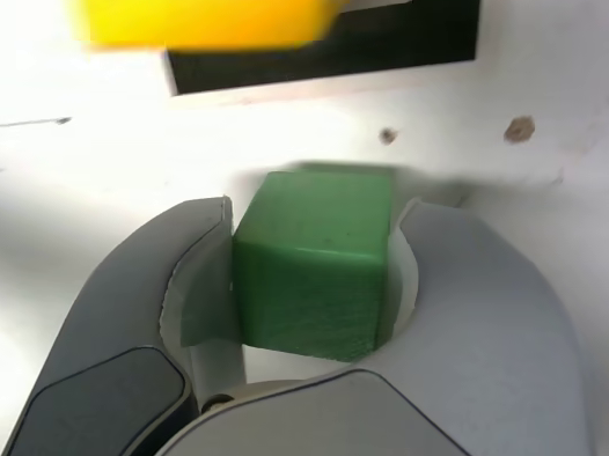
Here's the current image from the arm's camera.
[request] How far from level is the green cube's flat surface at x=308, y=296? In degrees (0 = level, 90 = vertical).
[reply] 4 degrees
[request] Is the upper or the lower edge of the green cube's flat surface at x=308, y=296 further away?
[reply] the lower edge
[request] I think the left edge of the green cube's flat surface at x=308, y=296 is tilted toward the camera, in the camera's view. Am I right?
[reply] no
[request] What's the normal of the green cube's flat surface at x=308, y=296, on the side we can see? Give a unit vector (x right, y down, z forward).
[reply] x=-0.16, y=0.49, z=-0.85
